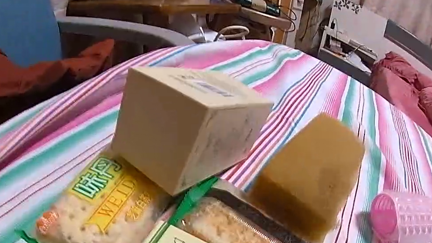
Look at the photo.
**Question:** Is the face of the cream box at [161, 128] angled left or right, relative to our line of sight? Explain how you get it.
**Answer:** Normal (right, down, forward): x=-0.45, y=0.13, z=-0.88
Result: Left

